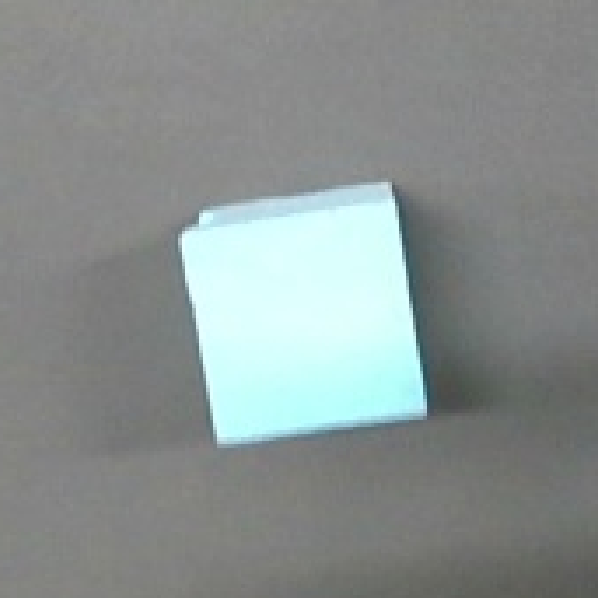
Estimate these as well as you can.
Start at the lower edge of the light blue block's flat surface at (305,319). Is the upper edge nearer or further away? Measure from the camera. nearer
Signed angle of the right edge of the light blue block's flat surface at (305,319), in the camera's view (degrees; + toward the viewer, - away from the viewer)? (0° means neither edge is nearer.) 2
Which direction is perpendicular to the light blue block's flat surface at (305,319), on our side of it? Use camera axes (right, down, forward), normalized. [-0.04, 0.13, -0.99]
